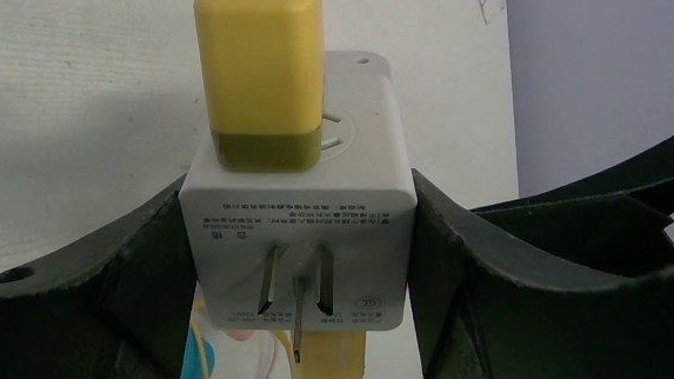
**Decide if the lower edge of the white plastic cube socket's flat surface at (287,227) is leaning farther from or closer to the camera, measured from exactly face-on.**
Farther.

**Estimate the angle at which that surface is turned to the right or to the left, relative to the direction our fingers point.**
Left by 1°.

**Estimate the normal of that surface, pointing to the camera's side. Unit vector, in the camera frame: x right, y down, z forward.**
[0.01, 0.59, -0.81]

